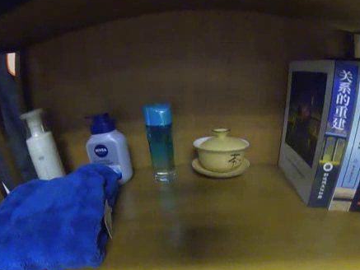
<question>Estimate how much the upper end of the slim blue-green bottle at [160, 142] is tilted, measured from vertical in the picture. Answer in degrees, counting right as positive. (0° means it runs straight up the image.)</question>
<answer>-7</answer>
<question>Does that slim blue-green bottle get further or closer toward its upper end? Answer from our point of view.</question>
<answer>Closer.</answer>
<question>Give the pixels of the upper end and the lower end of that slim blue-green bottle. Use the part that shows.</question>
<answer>[155, 103] and [165, 181]</answer>
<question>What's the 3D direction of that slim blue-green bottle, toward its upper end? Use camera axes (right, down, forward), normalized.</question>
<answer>x=-0.07, y=-0.93, z=-0.35</answer>
